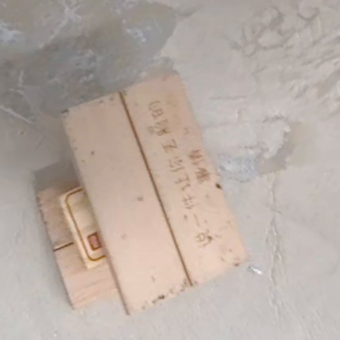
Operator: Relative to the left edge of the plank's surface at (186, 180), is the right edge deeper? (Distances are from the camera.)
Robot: Yes.
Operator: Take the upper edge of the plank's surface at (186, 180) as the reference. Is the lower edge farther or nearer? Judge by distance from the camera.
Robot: Nearer.
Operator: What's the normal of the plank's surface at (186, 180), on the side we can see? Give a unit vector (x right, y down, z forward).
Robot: (0.21, -0.20, -0.96)
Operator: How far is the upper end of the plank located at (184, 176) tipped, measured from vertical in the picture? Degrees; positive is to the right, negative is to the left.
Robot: -20
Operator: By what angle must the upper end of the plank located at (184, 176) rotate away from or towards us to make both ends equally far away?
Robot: Turn it 6 deg towards us.
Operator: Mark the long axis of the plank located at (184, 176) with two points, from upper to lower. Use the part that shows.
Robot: (148, 79) and (220, 275)
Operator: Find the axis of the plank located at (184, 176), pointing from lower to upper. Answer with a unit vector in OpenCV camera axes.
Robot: (-0.36, -0.93, 0.11)
